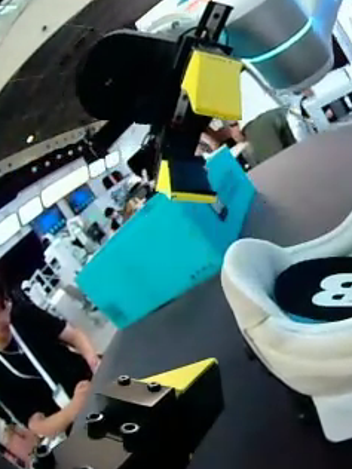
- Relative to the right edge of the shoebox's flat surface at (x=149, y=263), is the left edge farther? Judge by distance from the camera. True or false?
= true
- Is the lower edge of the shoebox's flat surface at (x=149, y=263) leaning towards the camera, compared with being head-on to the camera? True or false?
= false
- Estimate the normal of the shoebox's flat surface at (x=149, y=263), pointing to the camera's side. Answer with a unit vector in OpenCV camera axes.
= [-0.30, 0.48, -0.82]
